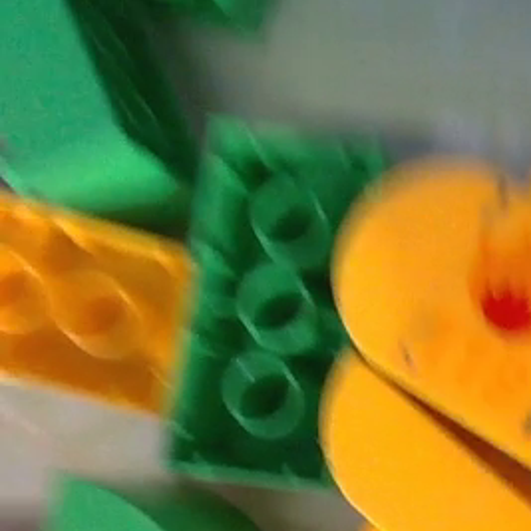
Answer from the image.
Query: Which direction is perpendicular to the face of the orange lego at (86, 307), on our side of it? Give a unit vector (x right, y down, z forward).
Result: [-0.30, -0.19, -0.94]
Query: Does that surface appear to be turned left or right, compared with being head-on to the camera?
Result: Left
